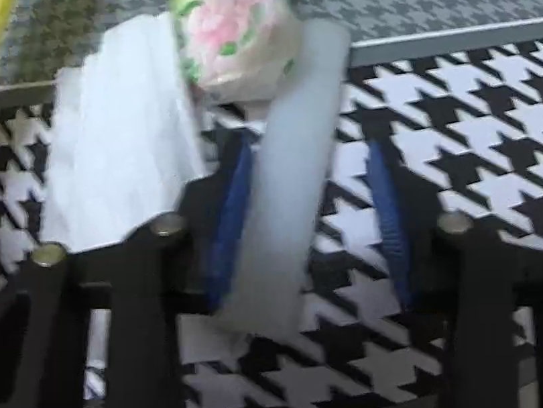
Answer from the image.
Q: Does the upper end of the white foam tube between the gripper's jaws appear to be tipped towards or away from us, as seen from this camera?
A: away
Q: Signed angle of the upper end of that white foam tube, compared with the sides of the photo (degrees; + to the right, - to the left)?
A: 14
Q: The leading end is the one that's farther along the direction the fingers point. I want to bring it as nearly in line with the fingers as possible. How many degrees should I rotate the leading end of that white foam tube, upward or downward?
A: turn it 40° down
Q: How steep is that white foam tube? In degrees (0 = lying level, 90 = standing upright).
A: 2°
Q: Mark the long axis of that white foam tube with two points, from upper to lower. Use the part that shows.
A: (329, 19) and (251, 335)
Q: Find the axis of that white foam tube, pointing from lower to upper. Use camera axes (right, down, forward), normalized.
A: x=0.25, y=-0.95, z=0.18
